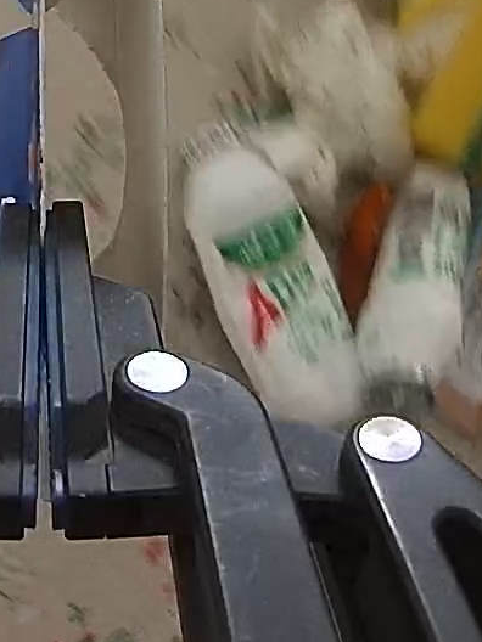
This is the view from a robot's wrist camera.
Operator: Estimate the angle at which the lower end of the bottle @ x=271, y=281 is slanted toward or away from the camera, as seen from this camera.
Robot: 1 degree away.
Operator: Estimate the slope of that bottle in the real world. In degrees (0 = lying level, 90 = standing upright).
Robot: 2 degrees.
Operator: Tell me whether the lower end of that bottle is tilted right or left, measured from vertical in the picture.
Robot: Right.
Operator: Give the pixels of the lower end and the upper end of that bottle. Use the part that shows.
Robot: x=335, y=429 and x=202, y=133
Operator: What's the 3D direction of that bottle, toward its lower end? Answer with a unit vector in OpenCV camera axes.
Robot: (0.41, 0.91, 0.05)
